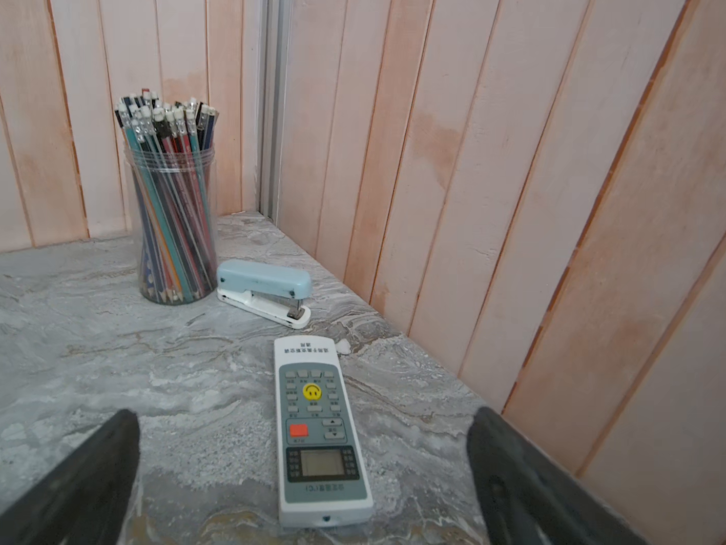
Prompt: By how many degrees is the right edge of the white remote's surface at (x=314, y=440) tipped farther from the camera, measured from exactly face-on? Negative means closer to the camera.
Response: 8

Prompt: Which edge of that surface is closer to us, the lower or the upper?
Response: Lower

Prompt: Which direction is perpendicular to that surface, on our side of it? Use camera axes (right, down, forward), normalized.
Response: x=0.17, y=-0.84, z=-0.51

